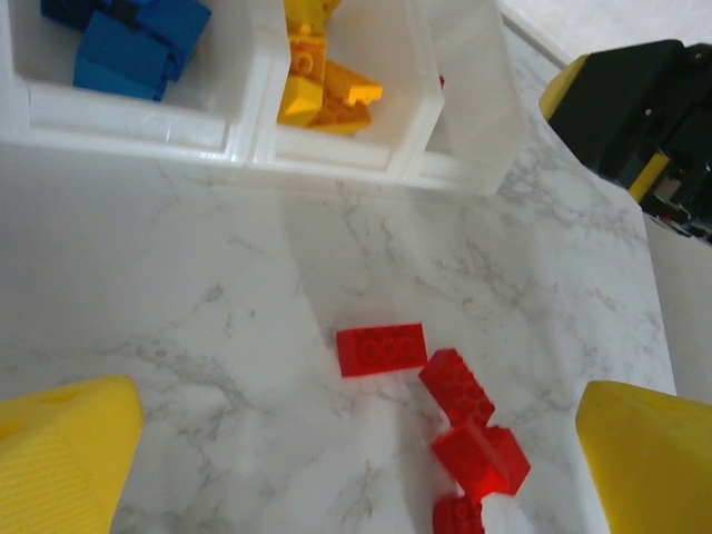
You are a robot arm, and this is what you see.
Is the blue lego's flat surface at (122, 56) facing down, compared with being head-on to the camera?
no

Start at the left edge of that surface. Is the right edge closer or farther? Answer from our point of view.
farther

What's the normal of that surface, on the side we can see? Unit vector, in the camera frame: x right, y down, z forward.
x=0.57, y=-0.19, z=-0.80

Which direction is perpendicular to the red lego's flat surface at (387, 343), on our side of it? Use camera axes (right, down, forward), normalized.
x=0.56, y=-0.22, z=-0.80

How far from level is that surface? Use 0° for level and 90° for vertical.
2 deg

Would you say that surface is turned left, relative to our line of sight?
no

